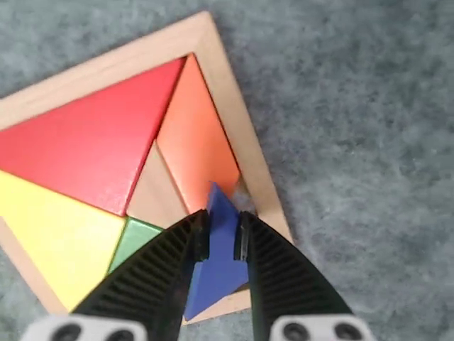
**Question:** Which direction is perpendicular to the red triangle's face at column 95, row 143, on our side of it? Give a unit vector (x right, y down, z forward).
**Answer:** (-0.07, 0.34, -0.94)

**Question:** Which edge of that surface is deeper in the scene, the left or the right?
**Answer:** the left edge

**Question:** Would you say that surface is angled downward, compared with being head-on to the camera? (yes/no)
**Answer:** yes

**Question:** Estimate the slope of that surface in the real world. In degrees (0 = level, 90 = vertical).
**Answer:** 0 degrees

